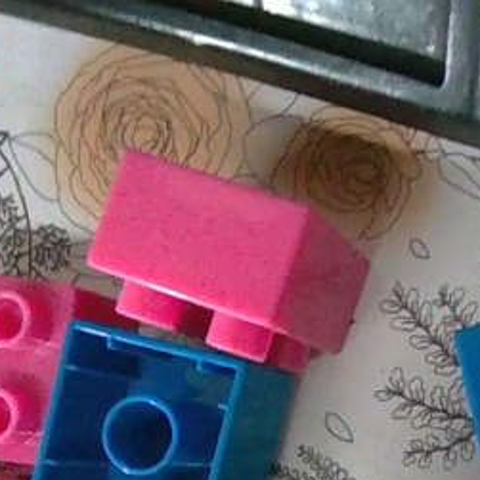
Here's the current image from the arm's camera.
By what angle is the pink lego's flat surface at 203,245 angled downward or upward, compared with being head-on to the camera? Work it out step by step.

Normal (right, down, forward): (-0.42, -0.25, -0.87)
Result: Up by 16 deg.

